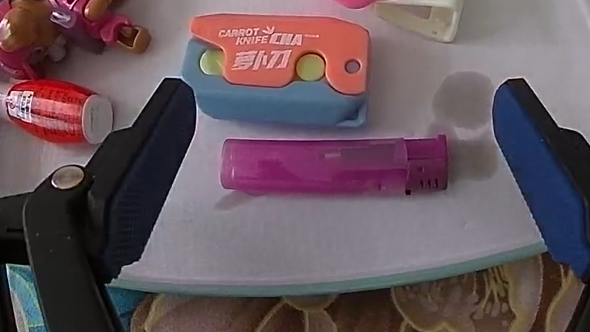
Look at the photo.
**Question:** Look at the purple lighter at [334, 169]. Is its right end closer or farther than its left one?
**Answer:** closer

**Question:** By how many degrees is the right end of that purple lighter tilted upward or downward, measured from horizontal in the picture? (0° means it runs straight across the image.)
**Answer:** 1 degree upward

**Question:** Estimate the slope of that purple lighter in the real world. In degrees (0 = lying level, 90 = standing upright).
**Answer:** 2 degrees

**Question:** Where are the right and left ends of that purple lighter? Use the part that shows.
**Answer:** [448, 163] and [220, 166]

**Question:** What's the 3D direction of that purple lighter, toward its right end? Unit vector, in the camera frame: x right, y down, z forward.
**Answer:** x=0.97, y=0.00, z=-0.23

